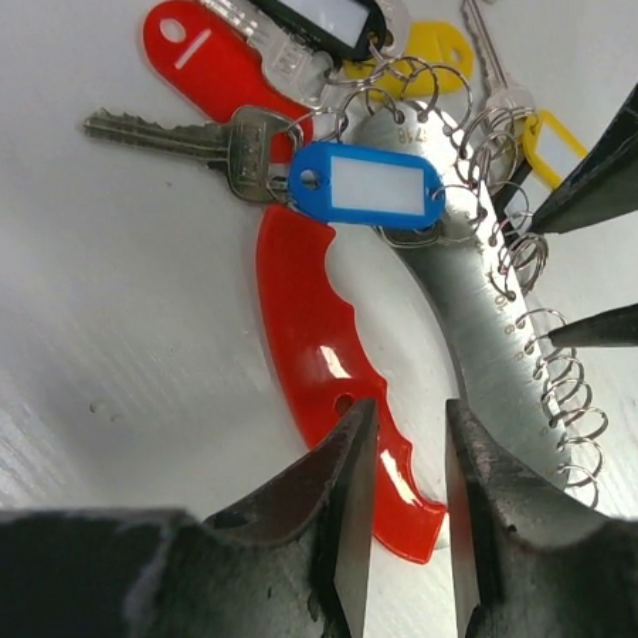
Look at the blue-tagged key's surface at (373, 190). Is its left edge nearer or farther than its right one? nearer
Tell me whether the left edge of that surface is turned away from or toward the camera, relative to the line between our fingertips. toward the camera
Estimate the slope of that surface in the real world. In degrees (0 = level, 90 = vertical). 1 deg
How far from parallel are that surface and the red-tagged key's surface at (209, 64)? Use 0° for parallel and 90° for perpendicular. 2 deg
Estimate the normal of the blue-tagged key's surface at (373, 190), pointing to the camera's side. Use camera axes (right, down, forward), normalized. (0.36, 0.00, -0.93)
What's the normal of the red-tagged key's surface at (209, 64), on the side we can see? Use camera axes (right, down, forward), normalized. (0.34, -0.03, -0.94)
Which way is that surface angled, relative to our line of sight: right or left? right
